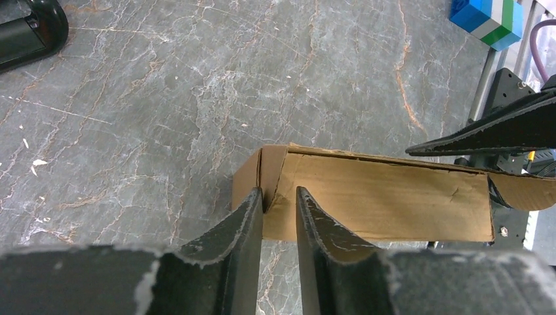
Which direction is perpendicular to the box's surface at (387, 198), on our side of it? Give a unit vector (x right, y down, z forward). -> x=0.30, y=-0.12, z=-0.95
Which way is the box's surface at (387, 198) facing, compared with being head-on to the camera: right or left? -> right
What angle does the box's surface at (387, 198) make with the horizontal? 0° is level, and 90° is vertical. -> 8 deg
